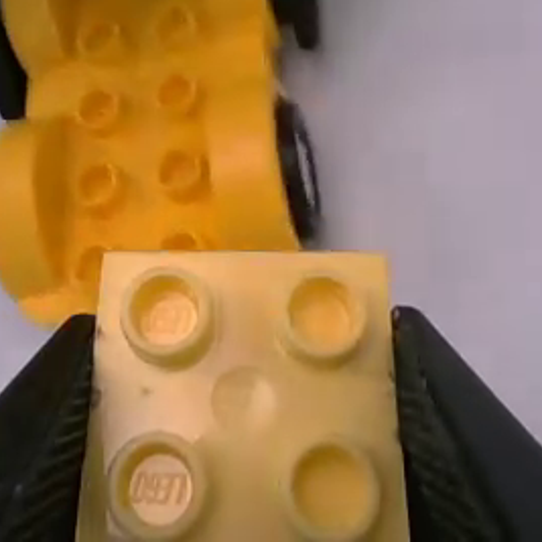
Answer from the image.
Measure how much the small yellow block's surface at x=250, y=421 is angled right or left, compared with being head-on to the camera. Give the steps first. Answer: Normal (right, down, forward): (0.05, -0.28, -0.96)
Result: 1 degree right.
